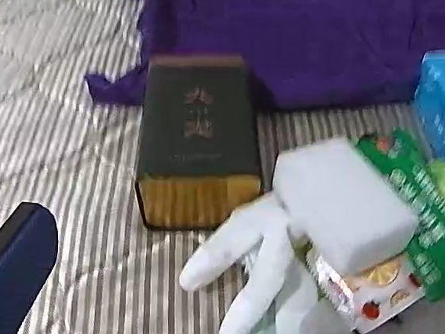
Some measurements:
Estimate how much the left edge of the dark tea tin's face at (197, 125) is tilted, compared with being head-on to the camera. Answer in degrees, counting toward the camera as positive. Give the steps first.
Normal (right, down, forward): [0.00, -0.63, -0.78]
Result: -2
